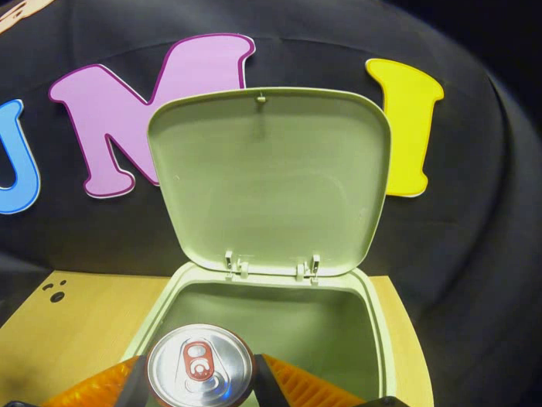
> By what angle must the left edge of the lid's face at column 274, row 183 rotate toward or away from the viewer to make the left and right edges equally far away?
turn it toward the viewer by 3 degrees
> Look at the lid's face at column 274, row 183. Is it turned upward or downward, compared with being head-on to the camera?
downward
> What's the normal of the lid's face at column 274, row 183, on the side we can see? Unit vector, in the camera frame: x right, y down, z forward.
(-0.06, 0.42, -0.90)
